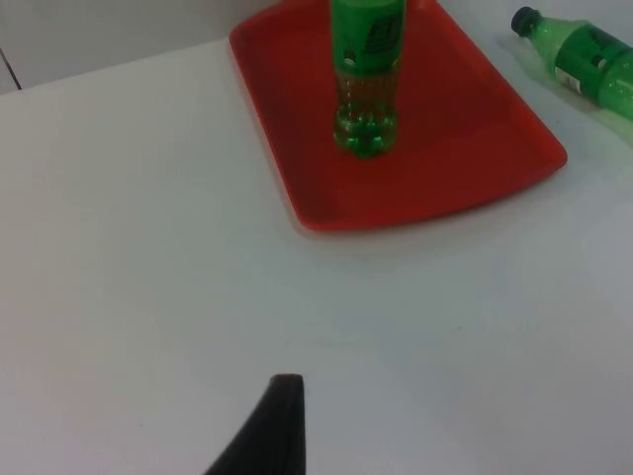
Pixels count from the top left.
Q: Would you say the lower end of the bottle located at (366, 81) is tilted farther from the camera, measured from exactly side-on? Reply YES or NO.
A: YES
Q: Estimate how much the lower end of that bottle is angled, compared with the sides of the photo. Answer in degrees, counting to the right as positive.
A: -2
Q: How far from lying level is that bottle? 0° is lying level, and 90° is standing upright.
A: 83 deg
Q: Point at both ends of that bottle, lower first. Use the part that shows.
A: (364, 156) and (368, 0)
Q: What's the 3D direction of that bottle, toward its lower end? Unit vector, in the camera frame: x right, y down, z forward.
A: (0.05, 0.55, 0.83)
